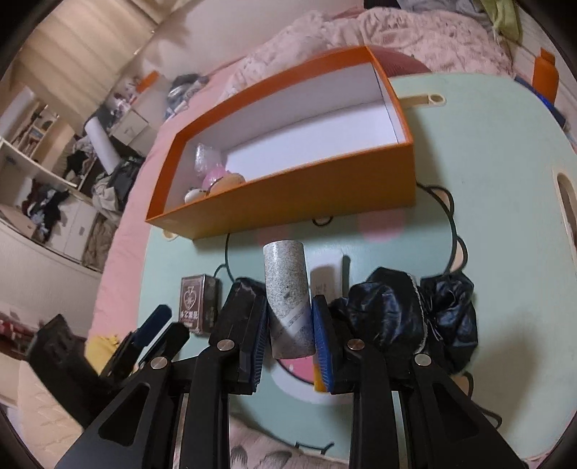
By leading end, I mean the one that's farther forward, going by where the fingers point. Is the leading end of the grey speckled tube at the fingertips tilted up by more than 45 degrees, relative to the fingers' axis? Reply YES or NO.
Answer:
YES
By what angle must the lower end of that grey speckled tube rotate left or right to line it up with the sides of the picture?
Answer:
turn it left by 7 degrees
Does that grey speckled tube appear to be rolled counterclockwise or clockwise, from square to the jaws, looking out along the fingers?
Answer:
counterclockwise
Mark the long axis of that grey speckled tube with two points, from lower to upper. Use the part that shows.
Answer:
x=295, y=359 and x=281, y=240
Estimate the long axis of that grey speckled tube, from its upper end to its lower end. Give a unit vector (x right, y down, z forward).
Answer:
x=0.11, y=0.92, z=-0.37
